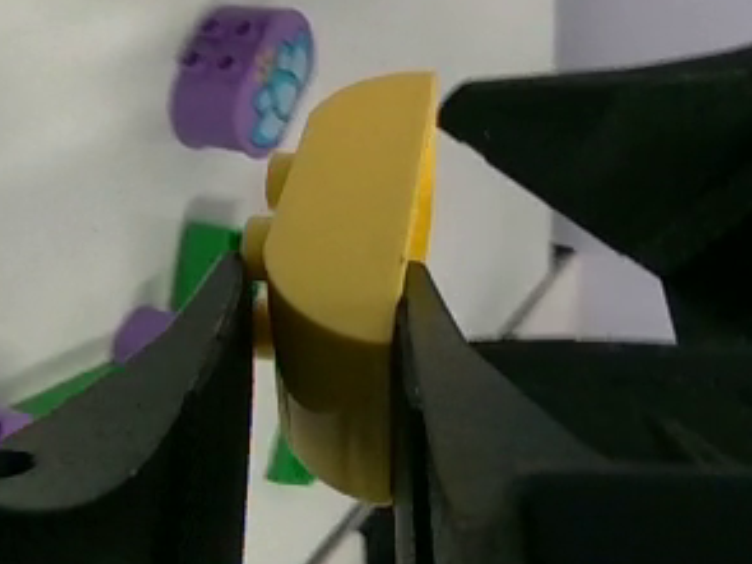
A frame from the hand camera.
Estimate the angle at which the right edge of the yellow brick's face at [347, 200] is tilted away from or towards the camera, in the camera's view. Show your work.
Normal (right, down, forward): x=-0.04, y=-0.73, z=-0.69
Result: towards by 6°

